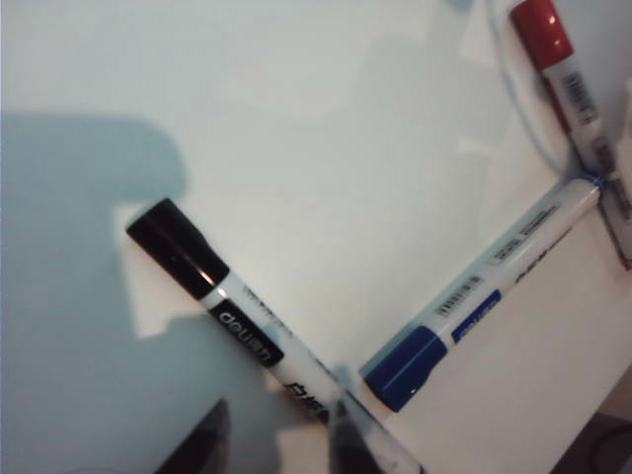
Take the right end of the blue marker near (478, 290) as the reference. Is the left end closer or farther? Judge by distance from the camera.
closer
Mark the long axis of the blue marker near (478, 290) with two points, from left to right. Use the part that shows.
(374, 393) and (594, 177)
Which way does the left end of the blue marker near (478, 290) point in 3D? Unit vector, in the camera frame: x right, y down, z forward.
x=-0.75, y=0.60, z=-0.28
